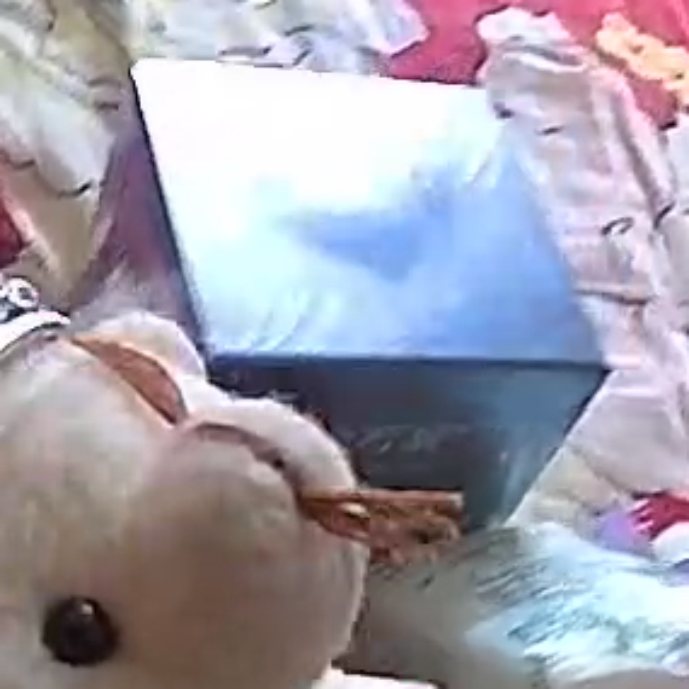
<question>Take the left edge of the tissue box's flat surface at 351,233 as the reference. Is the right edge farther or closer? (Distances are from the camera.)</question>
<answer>Farther.</answer>
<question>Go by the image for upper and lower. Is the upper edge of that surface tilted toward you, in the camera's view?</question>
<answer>No.</answer>
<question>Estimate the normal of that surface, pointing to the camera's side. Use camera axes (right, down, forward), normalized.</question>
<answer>[0.31, -0.63, -0.71]</answer>
